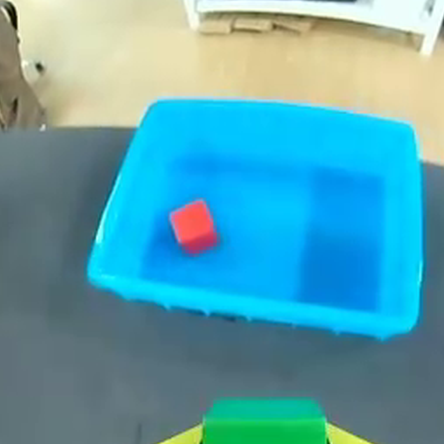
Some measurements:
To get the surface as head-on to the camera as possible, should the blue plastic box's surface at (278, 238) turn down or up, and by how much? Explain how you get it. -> Normal (right, down, forward): (-0.16, -0.43, -0.89)
Result: Turn it 23° down.
